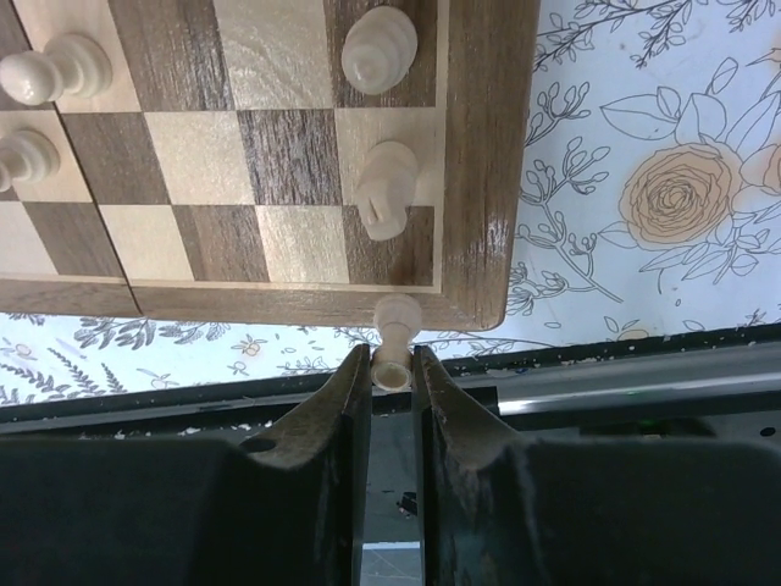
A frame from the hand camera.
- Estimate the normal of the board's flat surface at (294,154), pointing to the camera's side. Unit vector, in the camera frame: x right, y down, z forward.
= [-0.10, 0.56, -0.82]
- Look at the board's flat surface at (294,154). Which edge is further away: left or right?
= The left edge
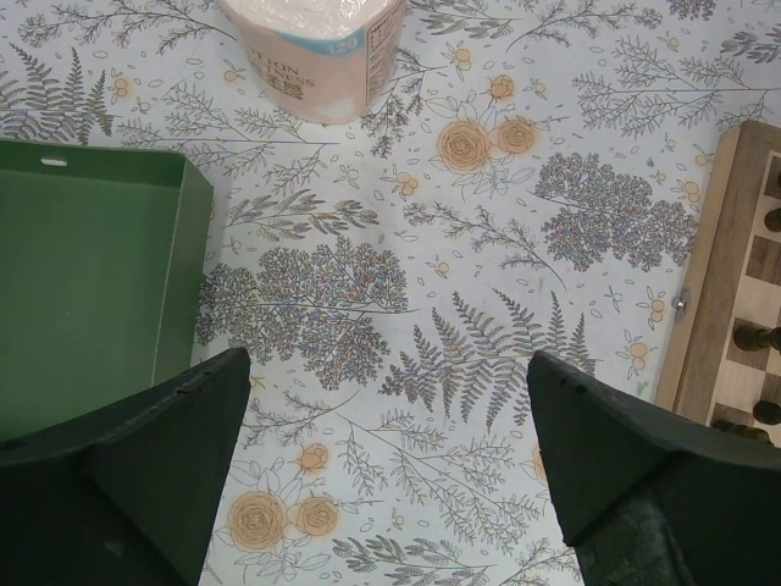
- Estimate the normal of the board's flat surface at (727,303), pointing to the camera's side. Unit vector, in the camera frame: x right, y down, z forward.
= [0.04, -0.10, -0.99]
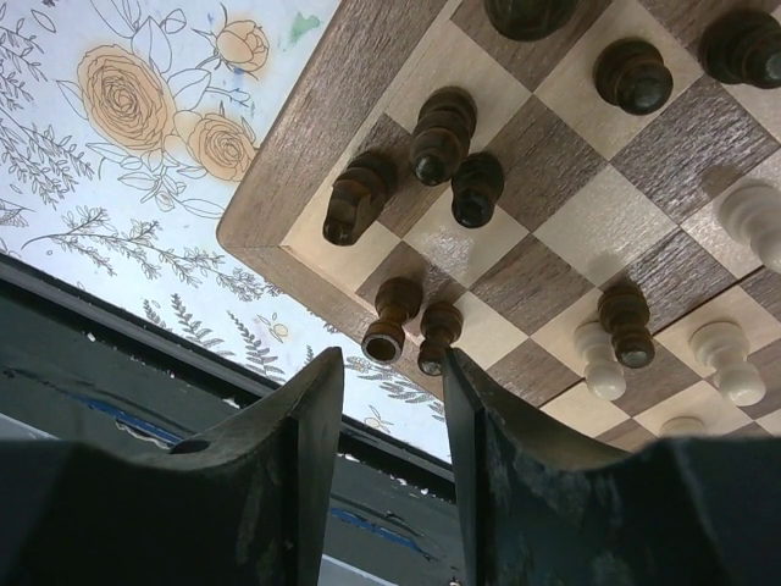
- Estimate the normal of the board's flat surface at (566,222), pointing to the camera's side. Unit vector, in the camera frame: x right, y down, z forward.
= [-0.22, 0.55, -0.81]
